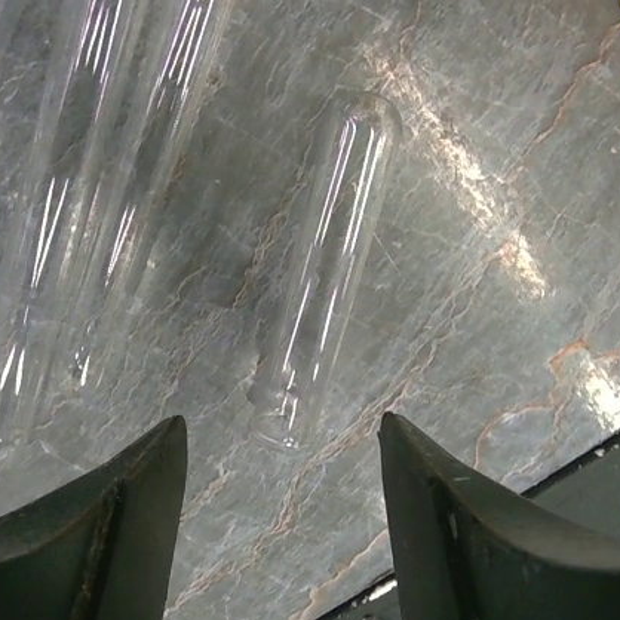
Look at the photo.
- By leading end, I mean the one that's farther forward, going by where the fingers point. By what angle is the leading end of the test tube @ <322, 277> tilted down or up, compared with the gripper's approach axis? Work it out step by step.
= Ends: upper <369, 93>; lower <278, 448>
Axis, lower to upper (right, down, forward): (0.24, -0.93, -0.29)
Fingers: (-0.03, -0.71, 0.70)
Result: 62° up
